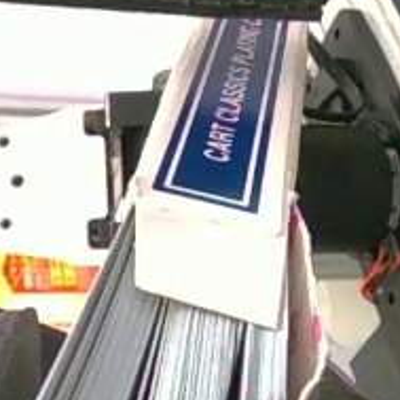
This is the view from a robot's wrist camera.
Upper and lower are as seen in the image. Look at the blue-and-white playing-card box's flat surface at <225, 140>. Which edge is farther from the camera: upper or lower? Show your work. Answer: Normal (right, down, forward): x=0.07, y=-0.77, z=-0.64
Result: upper
